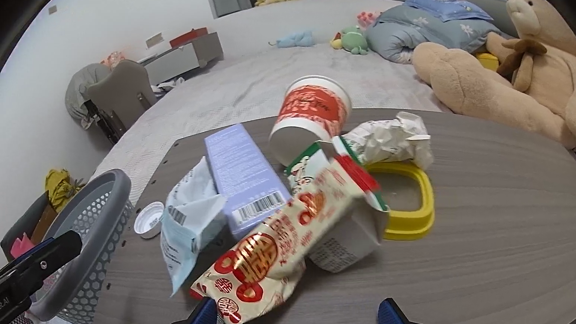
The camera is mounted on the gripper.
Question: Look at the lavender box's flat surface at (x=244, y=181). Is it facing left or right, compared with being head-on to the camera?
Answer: left

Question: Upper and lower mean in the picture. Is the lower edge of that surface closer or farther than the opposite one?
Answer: closer

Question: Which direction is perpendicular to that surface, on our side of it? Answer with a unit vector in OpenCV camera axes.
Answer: [-0.18, -0.79, -0.59]

